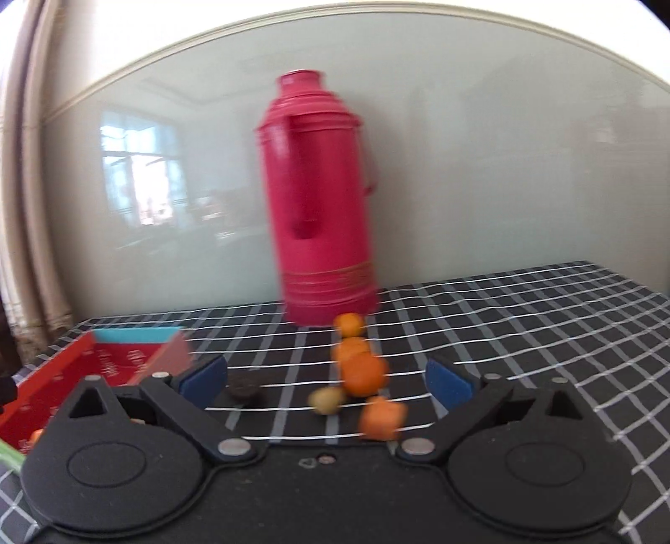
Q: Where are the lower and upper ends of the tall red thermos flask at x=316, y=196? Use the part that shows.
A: x=330, y=324 and x=302, y=70
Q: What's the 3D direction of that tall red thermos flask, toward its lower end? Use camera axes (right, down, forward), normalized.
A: x=0.09, y=0.95, z=0.30
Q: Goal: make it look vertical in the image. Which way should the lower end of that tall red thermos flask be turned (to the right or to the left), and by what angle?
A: Turn it 6 degrees left
